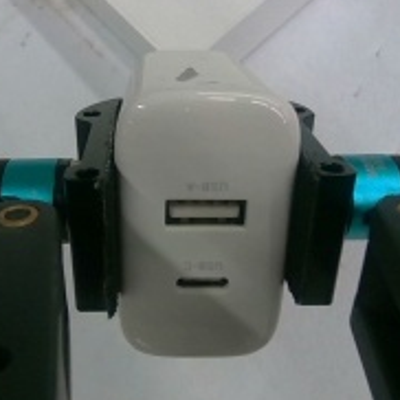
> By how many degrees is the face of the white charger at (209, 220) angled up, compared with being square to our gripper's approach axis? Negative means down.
0
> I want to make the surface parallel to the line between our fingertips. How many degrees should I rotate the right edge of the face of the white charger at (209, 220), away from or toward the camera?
Turn it away from the camera by 1°
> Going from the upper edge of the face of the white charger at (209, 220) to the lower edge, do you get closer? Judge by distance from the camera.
No
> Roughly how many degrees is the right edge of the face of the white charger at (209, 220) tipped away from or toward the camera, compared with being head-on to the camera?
Away by 6°
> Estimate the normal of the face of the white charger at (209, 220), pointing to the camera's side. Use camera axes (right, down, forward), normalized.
x=0.08, y=0.38, z=-0.92
